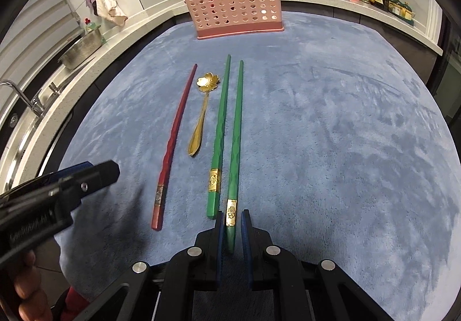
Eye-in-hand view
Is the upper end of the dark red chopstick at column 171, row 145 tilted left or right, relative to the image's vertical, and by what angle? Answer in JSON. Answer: {"direction": "right", "degrees": 14}
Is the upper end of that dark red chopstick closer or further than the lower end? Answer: further
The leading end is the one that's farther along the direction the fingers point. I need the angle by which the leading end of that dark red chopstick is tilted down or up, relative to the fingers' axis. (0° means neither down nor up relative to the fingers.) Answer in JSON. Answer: {"direction": "up", "degrees": 49}
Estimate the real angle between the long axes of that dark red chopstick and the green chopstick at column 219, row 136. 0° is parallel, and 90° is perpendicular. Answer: 1 deg
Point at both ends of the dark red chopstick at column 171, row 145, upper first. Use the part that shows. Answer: column 196, row 63 and column 155, row 230
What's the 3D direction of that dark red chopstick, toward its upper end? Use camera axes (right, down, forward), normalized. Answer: [0.03, -0.86, 0.51]
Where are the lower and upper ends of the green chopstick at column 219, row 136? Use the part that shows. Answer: column 211, row 218 and column 229, row 54
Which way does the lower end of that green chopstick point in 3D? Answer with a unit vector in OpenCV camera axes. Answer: [-0.05, 0.85, -0.52]
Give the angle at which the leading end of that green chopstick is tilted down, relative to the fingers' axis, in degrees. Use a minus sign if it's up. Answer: -48
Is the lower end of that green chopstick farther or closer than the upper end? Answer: closer
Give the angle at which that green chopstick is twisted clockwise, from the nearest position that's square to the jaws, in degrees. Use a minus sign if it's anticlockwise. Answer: 3
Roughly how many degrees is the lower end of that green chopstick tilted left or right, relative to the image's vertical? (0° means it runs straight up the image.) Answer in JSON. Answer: {"direction": "left", "degrees": 6}
